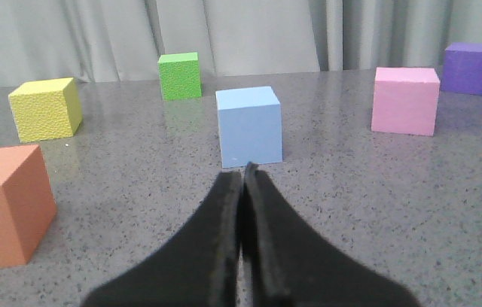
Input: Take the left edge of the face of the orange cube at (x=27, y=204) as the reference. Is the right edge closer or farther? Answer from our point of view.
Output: farther
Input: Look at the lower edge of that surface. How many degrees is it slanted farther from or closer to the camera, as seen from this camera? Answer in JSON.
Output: {"direction": "closer", "degrees": 6}
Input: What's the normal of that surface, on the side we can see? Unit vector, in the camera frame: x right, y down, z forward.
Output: [0.99, -0.10, 0.07]
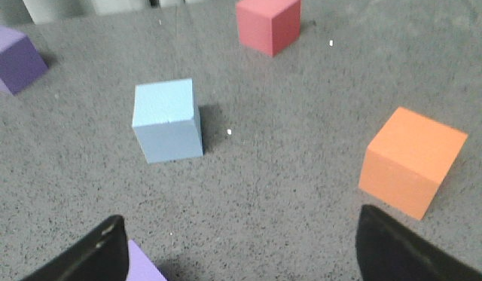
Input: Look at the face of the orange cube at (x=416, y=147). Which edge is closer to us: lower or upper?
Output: lower
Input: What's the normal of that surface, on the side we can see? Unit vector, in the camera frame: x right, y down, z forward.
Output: [-0.09, -0.65, -0.76]
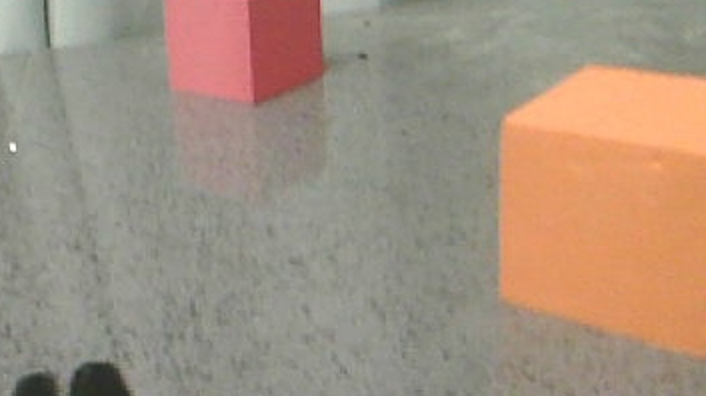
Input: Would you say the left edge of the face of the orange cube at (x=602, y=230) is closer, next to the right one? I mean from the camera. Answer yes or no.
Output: no
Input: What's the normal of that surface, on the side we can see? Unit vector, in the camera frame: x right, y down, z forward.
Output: [-0.55, 0.38, -0.74]
